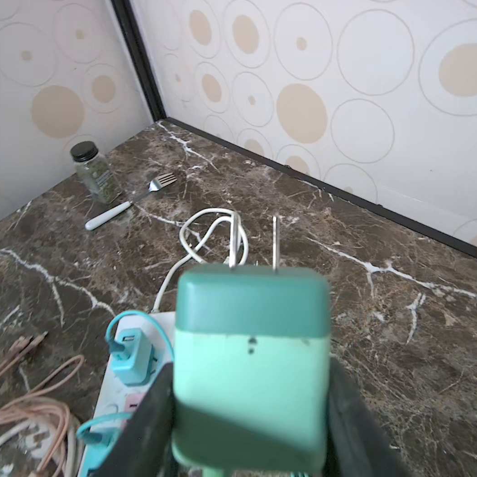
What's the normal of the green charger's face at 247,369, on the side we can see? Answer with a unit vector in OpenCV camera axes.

(-0.07, -0.01, -1.00)

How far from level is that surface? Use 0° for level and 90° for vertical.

39 degrees

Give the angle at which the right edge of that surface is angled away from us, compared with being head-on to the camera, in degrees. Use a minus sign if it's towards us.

-2

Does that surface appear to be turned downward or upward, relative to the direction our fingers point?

upward

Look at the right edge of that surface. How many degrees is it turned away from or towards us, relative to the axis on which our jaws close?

2 degrees towards us

